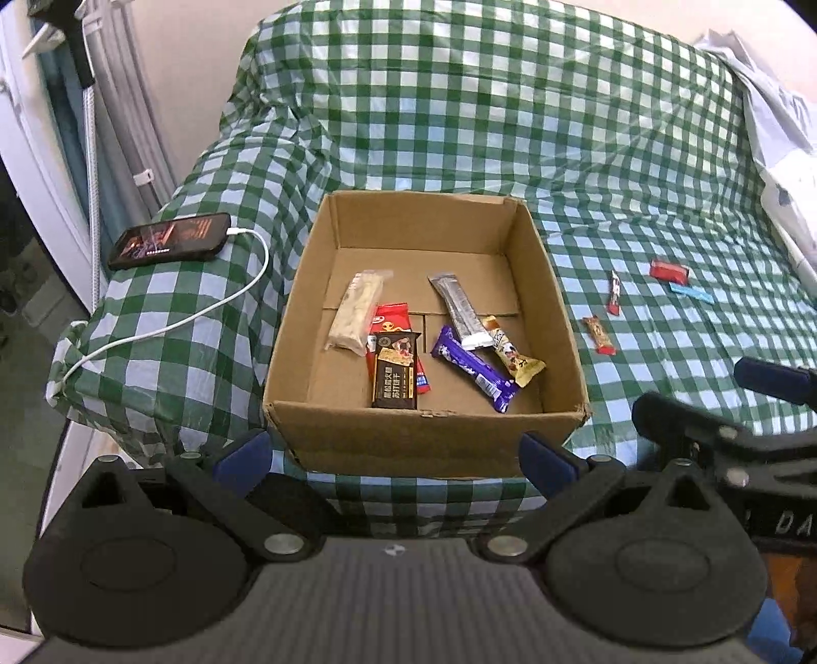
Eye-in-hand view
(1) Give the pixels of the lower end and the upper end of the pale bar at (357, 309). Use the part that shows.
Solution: (342, 355) and (373, 263)
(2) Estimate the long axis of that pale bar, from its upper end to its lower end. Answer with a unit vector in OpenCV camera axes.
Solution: (-0.19, 0.80, -0.56)
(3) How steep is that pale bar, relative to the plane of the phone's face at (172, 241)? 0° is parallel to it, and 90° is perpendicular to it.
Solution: 5 deg
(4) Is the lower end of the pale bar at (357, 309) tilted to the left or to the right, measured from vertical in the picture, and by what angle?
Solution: to the left by 19 deg
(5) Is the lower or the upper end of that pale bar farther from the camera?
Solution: the upper end
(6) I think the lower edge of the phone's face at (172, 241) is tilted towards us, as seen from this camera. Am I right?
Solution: yes
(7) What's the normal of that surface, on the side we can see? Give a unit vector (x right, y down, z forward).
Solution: (0.10, -0.63, -0.77)
